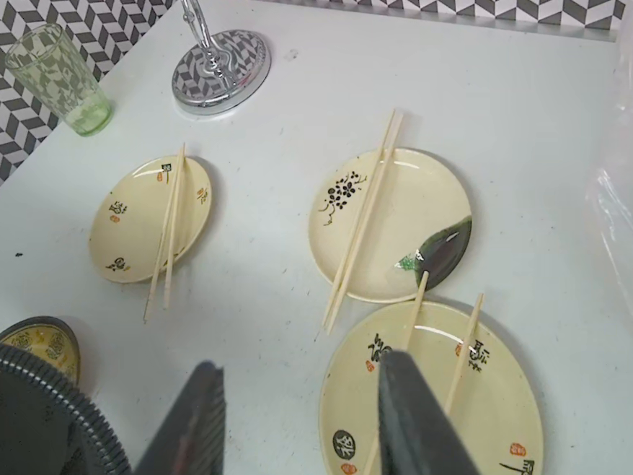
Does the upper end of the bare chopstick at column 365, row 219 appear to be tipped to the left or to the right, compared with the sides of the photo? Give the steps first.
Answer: Ends: upper column 402, row 113; lower column 326, row 330
Result: To the right.
